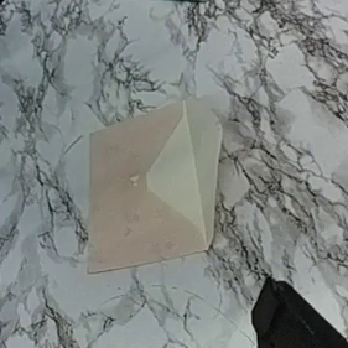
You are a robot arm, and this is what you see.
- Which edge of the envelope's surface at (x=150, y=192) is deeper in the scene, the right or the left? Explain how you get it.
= Normal (right, down, forward): [-0.35, -0.44, -0.83]
Result: The left edge.
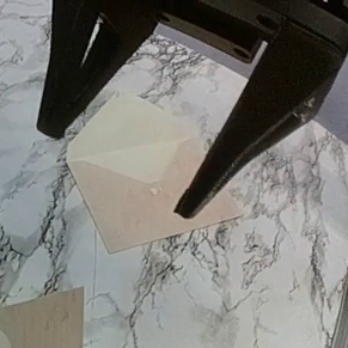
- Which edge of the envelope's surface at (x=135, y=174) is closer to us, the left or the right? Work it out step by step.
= Normal (right, down, forward): [0.32, -0.61, -0.73]
Result: The left edge.
